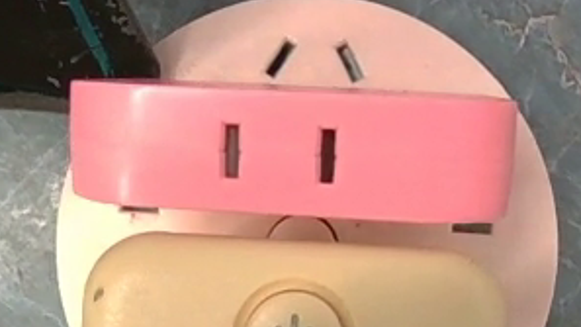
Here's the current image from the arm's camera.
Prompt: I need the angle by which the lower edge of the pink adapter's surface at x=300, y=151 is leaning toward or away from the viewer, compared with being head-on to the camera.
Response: Toward by 3 degrees.

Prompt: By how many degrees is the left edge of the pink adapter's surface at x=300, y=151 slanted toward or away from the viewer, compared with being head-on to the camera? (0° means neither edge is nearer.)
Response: Away by 3 degrees.

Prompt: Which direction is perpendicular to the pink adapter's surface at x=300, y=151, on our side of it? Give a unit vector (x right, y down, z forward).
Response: x=-0.06, y=-0.04, z=-1.00

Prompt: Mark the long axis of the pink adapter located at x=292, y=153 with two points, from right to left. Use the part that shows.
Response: x=513, y=165 and x=69, y=142

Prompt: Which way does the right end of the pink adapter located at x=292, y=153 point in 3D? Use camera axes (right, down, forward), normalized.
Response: x=1.00, y=0.05, z=-0.07

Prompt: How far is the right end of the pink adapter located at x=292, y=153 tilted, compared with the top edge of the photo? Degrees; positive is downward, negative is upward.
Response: 3

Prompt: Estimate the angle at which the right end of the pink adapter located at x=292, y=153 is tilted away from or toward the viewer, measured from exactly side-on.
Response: Toward by 4 degrees.

